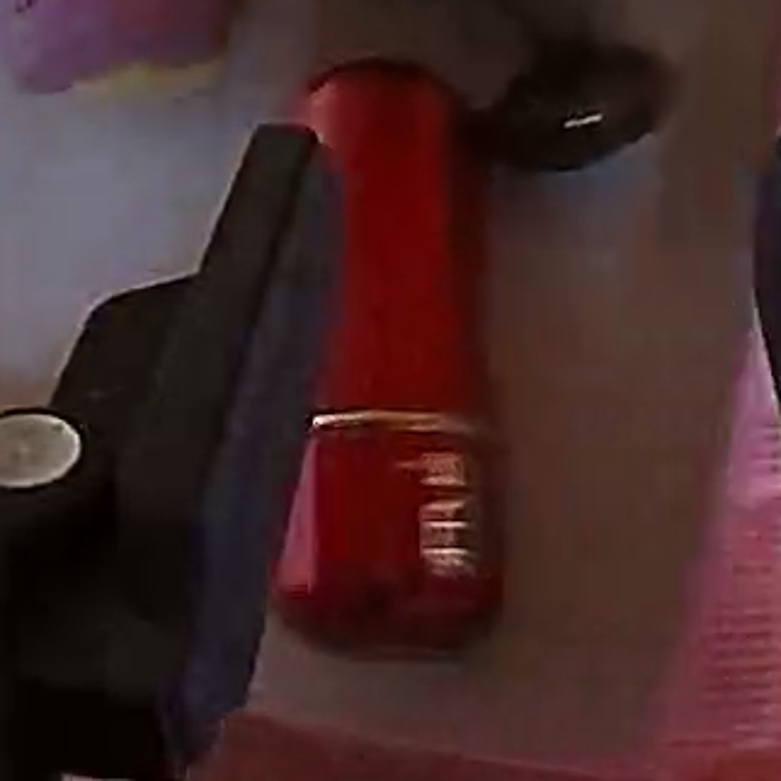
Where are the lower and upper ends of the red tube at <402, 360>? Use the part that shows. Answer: <400, 652> and <408, 66>
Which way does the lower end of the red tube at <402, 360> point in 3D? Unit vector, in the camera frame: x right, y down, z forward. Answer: [-0.02, 0.95, -0.32]
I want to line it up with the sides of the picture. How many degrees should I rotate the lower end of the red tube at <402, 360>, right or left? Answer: Turn it 1 deg right
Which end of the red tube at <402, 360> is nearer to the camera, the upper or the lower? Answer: Lower
